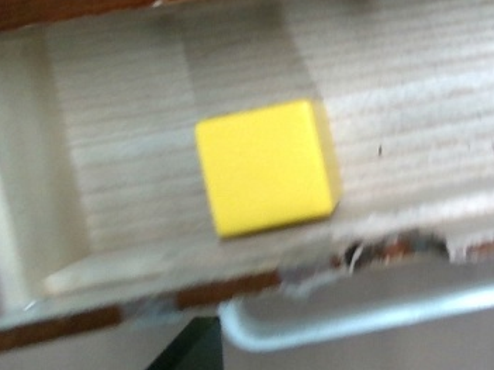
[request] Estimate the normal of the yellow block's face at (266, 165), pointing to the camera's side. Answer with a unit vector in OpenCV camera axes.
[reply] (-0.24, 0.13, -0.96)
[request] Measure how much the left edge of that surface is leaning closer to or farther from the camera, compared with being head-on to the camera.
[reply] farther by 12 degrees
